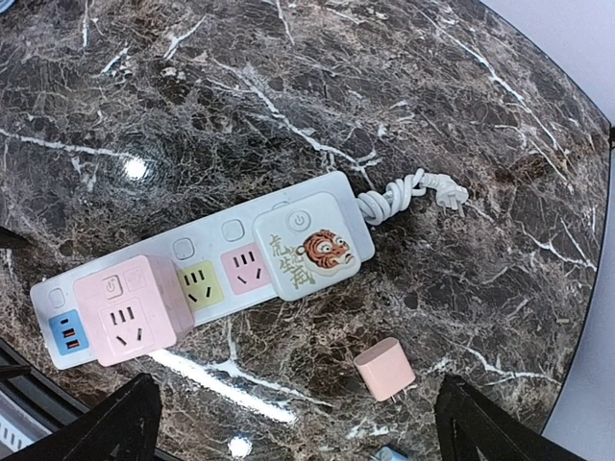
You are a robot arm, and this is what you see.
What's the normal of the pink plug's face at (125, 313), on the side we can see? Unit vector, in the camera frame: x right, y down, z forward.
x=0.15, y=-0.13, z=-0.98
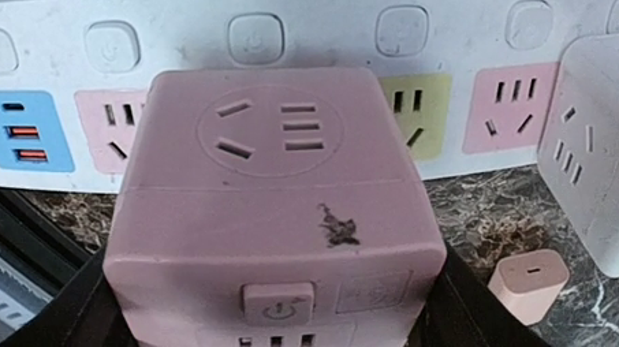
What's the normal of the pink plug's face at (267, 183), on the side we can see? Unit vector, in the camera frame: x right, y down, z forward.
x=0.04, y=-0.69, z=-0.72
